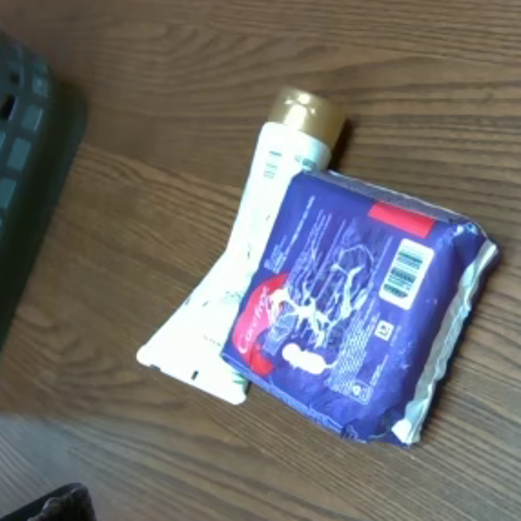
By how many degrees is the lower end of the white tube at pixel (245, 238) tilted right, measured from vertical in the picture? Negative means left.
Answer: -26
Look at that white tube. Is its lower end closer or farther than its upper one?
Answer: farther
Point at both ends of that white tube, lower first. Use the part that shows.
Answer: (177, 381) and (314, 95)
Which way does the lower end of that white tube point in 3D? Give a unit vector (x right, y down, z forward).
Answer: [-0.43, 0.89, 0.16]
